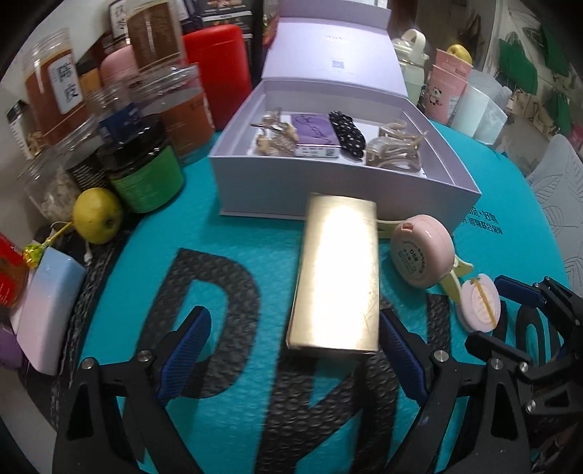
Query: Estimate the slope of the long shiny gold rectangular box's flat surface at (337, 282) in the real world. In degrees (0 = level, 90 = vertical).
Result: 4 deg.
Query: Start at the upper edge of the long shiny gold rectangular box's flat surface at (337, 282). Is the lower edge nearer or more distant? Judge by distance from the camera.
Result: Nearer.
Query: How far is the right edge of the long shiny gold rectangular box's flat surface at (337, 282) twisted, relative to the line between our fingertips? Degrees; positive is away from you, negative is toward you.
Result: -2
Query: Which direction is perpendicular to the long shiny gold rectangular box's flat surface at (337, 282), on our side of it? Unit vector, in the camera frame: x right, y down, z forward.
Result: (-0.02, -0.55, -0.84)
